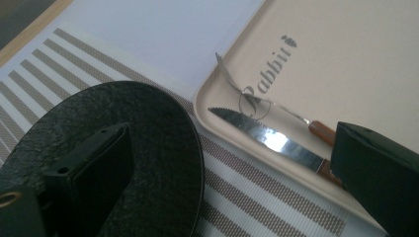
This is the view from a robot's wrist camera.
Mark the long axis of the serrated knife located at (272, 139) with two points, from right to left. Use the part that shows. (345, 179) and (211, 105)
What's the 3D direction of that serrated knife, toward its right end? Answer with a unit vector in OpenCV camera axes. [0.78, 0.46, -0.43]
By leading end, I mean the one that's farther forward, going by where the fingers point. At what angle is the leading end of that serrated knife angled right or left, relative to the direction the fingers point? left by 55 deg
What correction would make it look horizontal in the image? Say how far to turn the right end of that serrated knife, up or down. turn it up by 29 deg
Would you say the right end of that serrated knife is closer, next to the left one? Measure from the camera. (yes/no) yes
